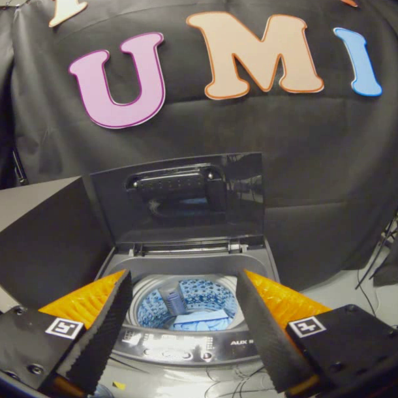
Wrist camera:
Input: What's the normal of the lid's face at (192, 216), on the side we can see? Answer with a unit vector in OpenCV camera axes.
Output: [-0.06, 0.43, -0.90]
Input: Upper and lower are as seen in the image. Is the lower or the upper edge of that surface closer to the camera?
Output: Upper.
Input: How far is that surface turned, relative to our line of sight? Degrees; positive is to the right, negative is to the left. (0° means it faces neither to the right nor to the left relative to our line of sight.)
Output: -6
